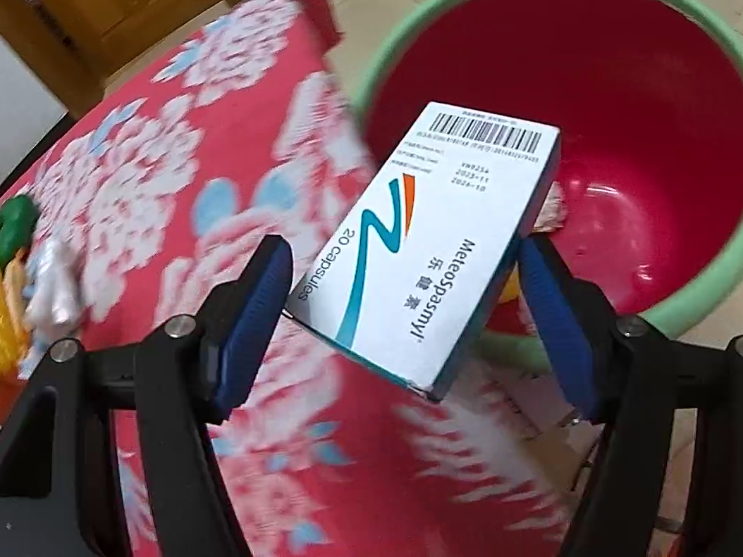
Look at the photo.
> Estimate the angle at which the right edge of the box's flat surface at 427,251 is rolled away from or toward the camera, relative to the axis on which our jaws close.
13° toward the camera.
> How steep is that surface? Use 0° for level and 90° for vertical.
6°.
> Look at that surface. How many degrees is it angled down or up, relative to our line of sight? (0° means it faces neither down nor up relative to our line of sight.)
25° up.
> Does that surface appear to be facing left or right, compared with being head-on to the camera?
Left.
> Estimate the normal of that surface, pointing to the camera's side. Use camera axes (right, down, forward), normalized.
x=-0.27, y=-0.36, z=-0.89
